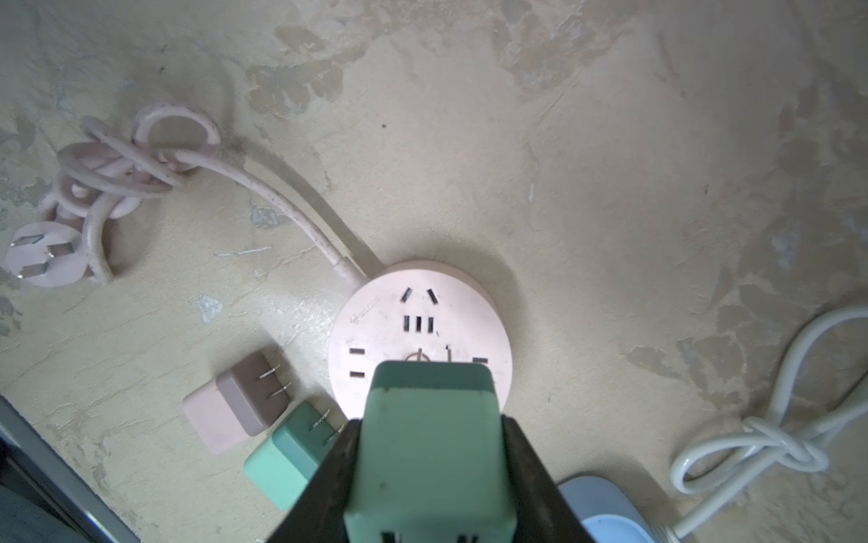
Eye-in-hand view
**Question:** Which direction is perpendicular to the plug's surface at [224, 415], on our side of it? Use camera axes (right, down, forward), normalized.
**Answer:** (-0.09, 0.18, -0.98)

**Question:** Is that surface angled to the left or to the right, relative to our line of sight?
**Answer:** left

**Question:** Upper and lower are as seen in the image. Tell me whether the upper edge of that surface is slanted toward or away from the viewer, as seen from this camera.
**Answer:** toward

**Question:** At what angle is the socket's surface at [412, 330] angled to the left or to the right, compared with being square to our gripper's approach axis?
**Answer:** left by 6°

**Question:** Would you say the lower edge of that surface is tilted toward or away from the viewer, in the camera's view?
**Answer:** away

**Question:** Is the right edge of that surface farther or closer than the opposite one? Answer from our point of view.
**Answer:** closer

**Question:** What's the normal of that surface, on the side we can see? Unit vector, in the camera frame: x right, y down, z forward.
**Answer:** (-0.07, 0.17, -0.98)

